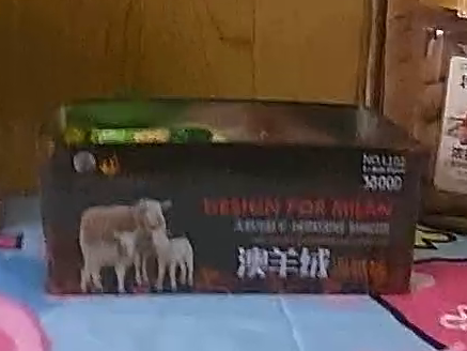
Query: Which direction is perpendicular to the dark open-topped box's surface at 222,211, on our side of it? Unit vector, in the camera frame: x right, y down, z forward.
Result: x=0.12, y=0.26, z=-0.96
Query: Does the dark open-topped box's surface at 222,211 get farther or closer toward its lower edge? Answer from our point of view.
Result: farther
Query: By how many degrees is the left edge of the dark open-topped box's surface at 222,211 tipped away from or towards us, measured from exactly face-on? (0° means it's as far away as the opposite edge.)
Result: towards us by 6°
